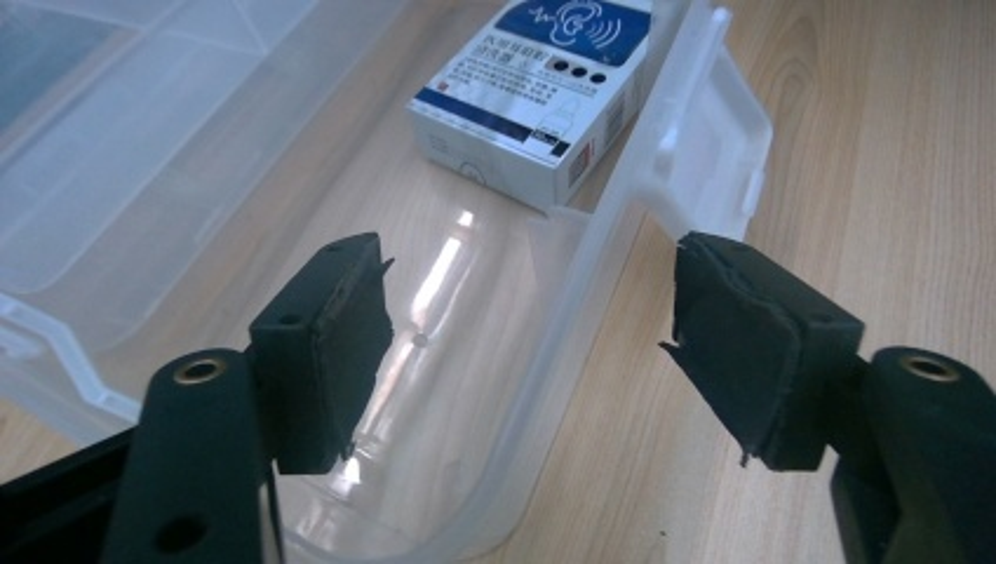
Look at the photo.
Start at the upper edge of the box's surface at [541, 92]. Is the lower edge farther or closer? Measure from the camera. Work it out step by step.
Normal (right, down, forward): (-0.14, -0.46, -0.88)
Result: Closer.

